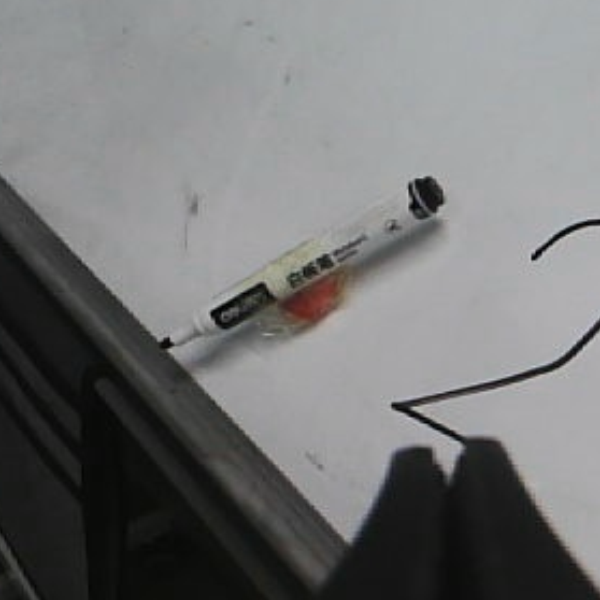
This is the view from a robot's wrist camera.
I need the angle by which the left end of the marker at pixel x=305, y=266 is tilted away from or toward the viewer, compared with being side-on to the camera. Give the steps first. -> Ends: left x=161, y=343; right x=443, y=192
Axis, right to left (right, down, forward): (-0.83, 0.44, 0.34)
Result: 19° away.
